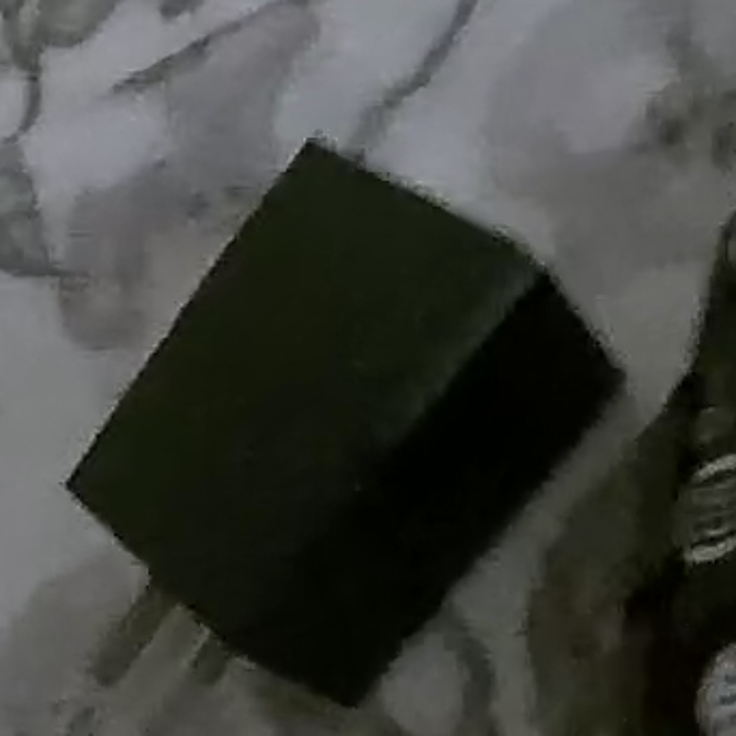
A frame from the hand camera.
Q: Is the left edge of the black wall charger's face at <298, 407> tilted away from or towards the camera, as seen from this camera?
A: Away.
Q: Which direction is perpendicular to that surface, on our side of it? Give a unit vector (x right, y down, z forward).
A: x=-0.50, y=-0.42, z=-0.76
